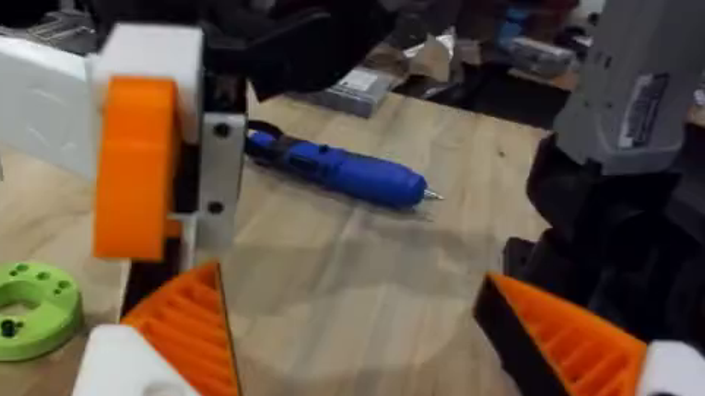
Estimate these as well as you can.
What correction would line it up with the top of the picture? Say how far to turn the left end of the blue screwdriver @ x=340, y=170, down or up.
Turn it 17° down
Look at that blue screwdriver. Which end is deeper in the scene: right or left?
Left
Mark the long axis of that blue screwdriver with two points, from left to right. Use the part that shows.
x=245, y=142 and x=441, y=200
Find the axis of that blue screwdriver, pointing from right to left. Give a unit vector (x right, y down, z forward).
x=-0.93, y=-0.31, z=0.19
